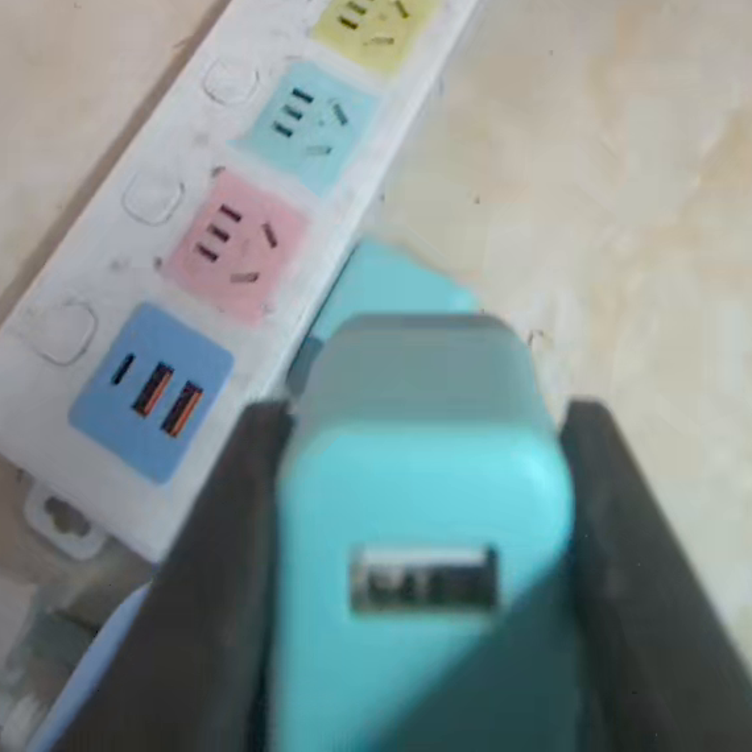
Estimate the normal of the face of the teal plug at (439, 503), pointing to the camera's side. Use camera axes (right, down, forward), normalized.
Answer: x=-0.03, y=0.30, z=-0.95
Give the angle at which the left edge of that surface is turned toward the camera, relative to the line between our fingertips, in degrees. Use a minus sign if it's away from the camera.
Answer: 1
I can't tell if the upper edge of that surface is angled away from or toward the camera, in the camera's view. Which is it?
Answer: Toward the camera.
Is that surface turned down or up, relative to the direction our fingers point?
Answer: Up.
